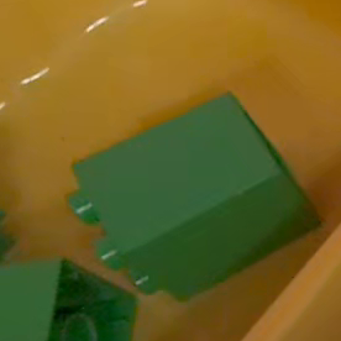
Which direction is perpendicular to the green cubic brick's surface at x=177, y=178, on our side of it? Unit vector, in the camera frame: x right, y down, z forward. [-0.41, -0.48, -0.78]
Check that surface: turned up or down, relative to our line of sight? up
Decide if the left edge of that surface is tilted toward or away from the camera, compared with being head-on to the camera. away from the camera
